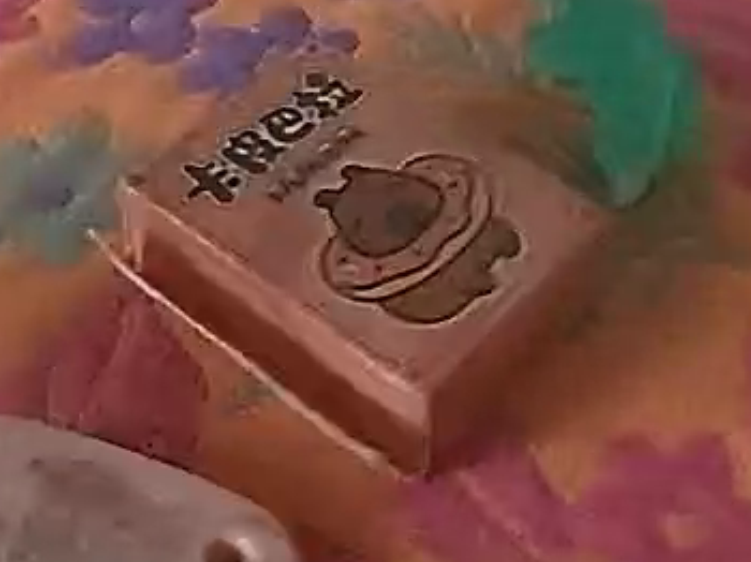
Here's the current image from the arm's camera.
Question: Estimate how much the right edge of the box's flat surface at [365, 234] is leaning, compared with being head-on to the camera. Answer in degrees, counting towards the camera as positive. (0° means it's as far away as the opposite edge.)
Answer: 2

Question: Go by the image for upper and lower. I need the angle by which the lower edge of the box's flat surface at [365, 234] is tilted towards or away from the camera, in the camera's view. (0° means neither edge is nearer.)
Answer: 41° towards the camera

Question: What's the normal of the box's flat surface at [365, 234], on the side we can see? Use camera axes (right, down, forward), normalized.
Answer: [-0.02, -0.62, -0.78]

